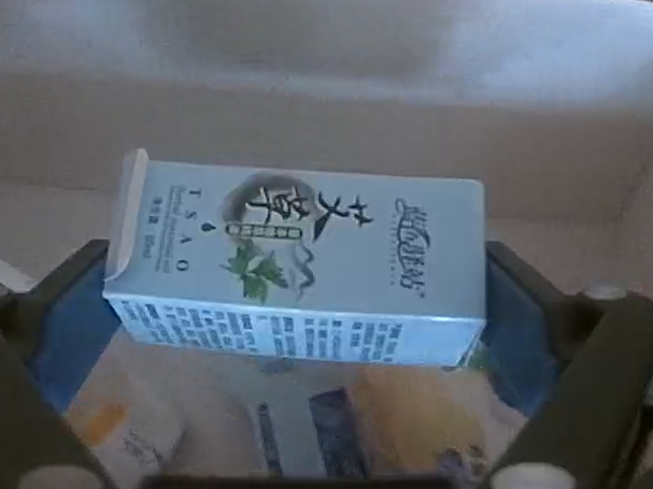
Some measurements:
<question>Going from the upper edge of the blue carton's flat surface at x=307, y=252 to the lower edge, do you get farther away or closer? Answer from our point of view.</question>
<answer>closer</answer>
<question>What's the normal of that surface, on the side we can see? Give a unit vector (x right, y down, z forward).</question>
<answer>x=0.02, y=-0.44, z=-0.90</answer>
